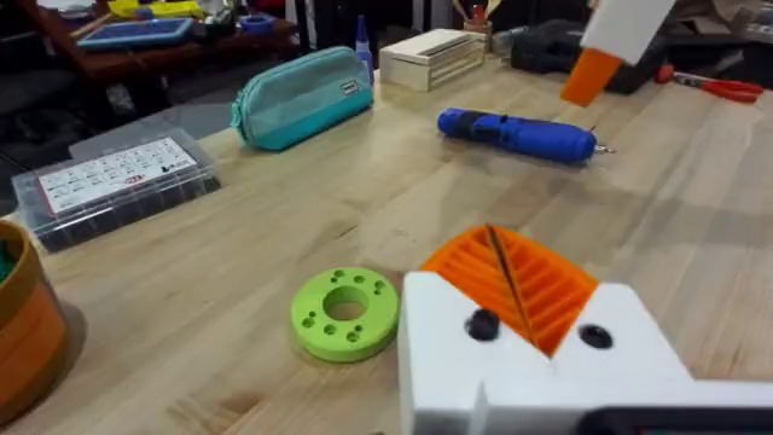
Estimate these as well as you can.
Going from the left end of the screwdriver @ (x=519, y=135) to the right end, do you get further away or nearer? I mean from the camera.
nearer
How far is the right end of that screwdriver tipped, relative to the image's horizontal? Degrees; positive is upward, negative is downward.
-11
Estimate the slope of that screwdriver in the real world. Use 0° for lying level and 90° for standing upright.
2°
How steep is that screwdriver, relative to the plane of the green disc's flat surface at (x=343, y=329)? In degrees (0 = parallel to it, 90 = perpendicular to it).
2°
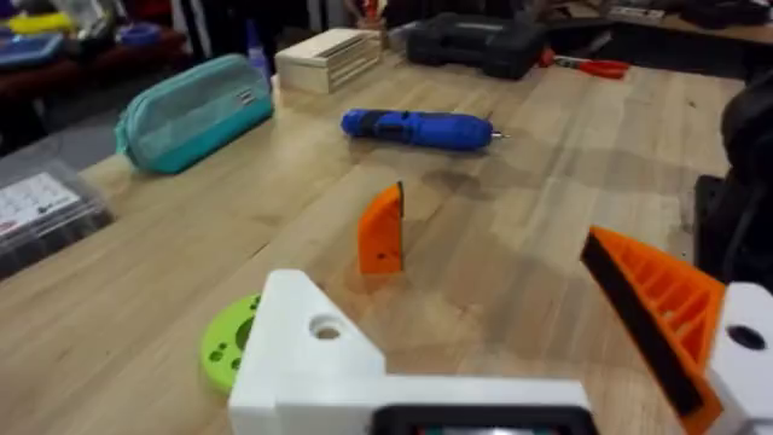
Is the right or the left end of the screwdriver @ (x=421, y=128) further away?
left
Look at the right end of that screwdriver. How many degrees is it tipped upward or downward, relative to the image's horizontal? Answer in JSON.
{"direction": "down", "degrees": 5}
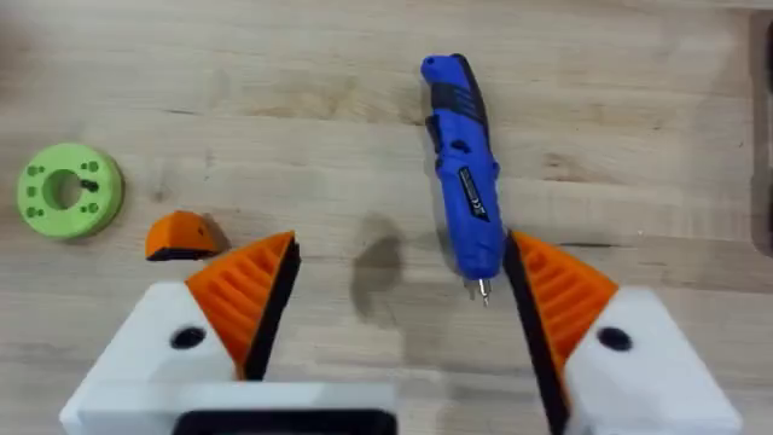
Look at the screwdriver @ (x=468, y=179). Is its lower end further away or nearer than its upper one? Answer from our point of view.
nearer
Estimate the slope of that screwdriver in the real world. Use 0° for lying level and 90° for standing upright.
2°
